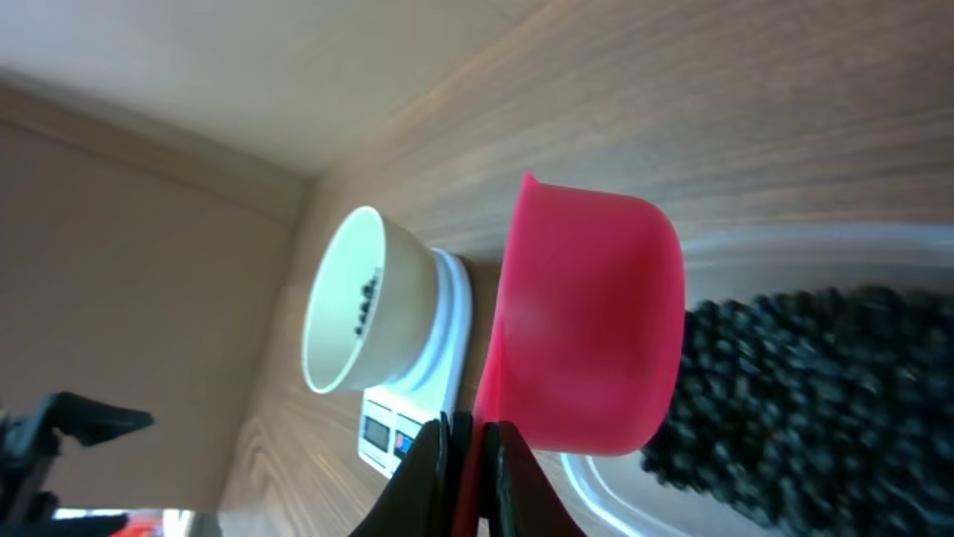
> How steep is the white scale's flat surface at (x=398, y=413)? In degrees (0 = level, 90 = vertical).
6°
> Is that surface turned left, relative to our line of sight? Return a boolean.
true
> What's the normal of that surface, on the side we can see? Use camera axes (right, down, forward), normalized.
x=-0.81, y=-0.16, z=-0.56
